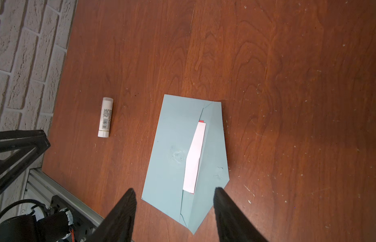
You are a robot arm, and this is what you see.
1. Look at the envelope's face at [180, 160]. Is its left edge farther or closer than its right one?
Farther
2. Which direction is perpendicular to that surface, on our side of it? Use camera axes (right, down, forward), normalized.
[-0.36, -0.11, -0.93]
